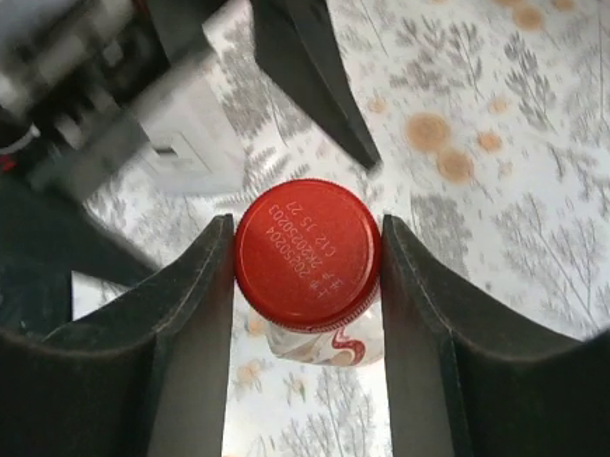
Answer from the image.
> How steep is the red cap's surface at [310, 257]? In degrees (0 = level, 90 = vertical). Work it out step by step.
Normal (right, down, forward): (-0.12, -0.25, -0.96)
Up: (-0.16, -0.33, -0.93)
Result: 5°.
